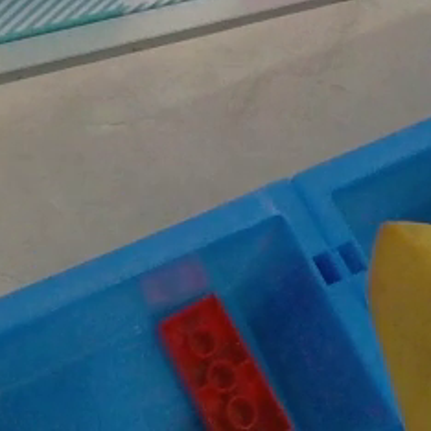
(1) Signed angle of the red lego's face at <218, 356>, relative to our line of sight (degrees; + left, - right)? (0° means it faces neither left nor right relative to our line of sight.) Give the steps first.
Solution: Normal (right, down, forward): x=-0.03, y=-0.33, z=-0.94
Result: 1
